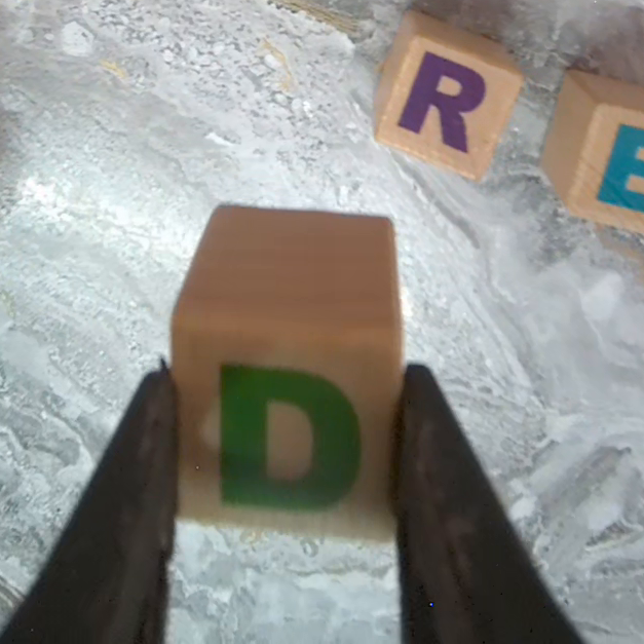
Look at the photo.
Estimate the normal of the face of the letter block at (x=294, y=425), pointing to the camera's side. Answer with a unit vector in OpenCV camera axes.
(-0.05, 0.54, -0.84)
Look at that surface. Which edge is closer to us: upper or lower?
Upper.
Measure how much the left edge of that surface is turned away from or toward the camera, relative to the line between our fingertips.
6° away.
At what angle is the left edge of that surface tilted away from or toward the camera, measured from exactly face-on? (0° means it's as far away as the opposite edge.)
6° away.
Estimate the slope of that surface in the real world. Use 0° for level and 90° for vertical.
1°.
